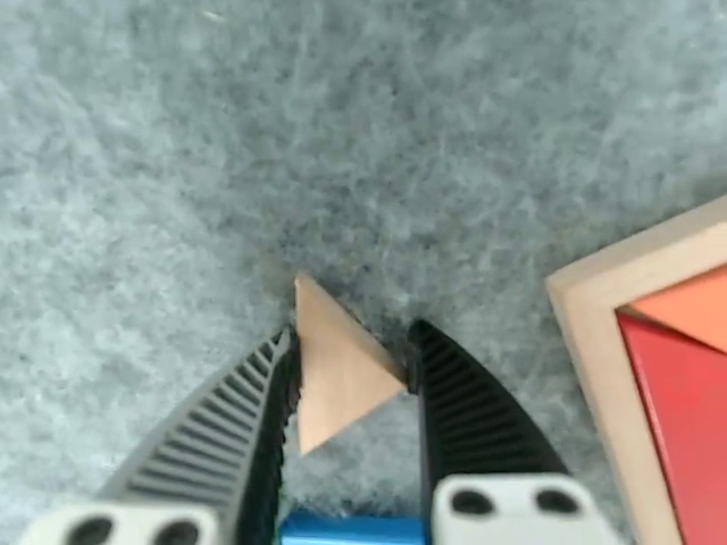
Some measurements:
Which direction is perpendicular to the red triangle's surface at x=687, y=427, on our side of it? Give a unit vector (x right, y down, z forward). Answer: x=0.07, y=0.42, z=-0.90
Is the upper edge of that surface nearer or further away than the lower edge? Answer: nearer
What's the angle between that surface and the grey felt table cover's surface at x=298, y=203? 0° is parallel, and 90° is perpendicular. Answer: 3°
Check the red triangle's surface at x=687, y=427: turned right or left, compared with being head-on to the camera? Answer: right
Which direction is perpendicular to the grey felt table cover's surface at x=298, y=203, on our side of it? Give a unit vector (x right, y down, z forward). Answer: x=0.01, y=0.43, z=-0.90
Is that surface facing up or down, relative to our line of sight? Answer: down
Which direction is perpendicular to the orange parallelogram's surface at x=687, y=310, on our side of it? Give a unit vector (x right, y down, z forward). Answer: x=0.04, y=0.43, z=-0.90
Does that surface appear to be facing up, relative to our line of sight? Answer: nope
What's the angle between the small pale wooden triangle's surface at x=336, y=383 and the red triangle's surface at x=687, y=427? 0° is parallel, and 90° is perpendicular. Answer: 12°
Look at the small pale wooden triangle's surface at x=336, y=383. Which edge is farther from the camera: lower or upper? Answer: lower
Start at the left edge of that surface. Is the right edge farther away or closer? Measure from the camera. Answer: closer
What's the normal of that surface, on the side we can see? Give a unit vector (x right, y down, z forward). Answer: x=-0.11, y=0.35, z=-0.93
